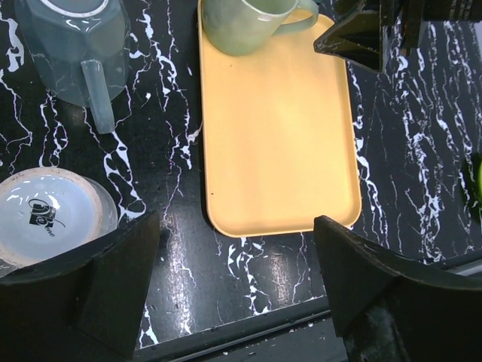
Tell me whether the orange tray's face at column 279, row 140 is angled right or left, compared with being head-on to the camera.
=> right
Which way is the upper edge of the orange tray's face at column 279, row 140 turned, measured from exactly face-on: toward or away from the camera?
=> away from the camera
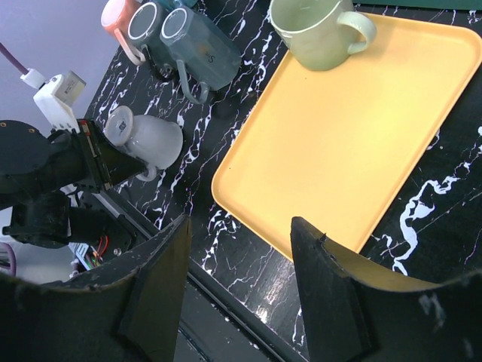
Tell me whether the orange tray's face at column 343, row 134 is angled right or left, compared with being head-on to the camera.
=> left
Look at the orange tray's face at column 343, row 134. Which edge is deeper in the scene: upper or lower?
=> the upper edge
